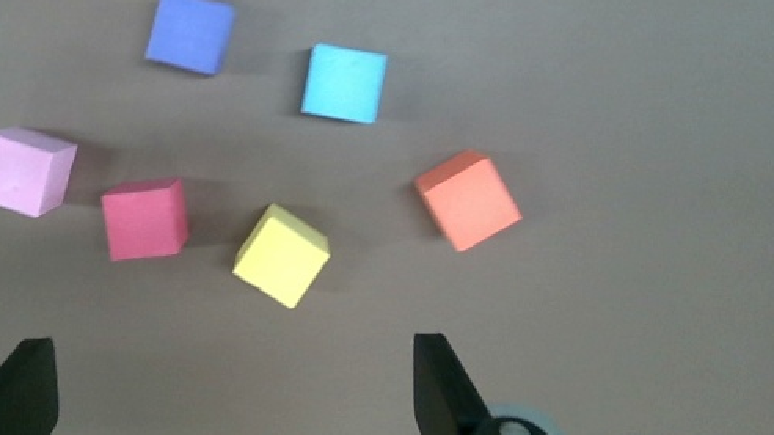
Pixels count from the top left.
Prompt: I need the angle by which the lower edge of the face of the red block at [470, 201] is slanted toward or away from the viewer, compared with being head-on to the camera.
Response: away from the viewer by 14 degrees

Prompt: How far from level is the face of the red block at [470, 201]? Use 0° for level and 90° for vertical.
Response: 9 degrees

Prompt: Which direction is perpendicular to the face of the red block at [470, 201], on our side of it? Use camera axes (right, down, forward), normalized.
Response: x=0.01, y=0.27, z=-0.96

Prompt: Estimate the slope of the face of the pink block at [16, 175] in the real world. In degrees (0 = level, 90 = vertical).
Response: 1 degree

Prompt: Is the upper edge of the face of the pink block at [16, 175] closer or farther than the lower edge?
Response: closer

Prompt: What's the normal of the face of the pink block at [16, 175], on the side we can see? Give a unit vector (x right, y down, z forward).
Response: x=0.14, y=0.24, z=-0.96

